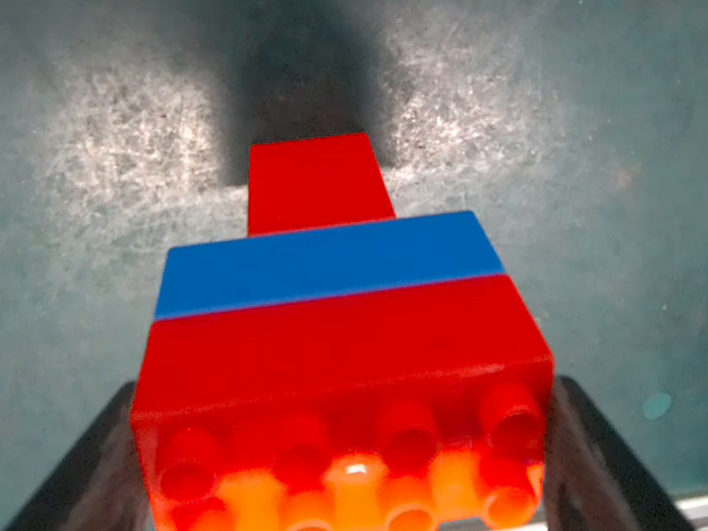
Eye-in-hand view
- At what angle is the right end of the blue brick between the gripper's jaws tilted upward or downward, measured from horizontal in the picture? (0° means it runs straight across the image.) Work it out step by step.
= Ends: right (498,238); left (153,286)
Result: 8° upward.
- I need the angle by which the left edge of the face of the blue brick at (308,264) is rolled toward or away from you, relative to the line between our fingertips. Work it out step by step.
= Normal (right, down, forward): x=-0.01, y=-0.69, z=-0.72
Line between the fingertips: x=1.00, y=-0.01, z=0.02
Result: 1° away from me.
